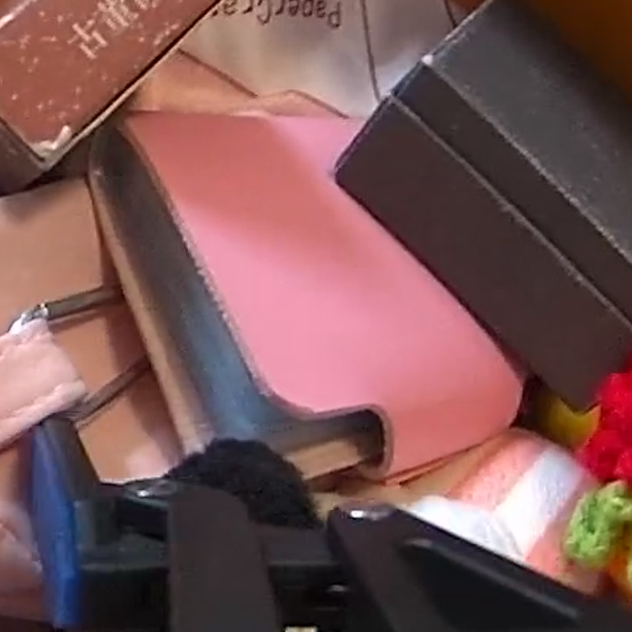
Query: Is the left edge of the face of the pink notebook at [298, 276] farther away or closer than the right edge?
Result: closer
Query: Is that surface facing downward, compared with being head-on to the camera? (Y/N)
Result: N
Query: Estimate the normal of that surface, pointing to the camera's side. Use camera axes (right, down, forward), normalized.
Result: x=0.52, y=-0.54, z=-0.66
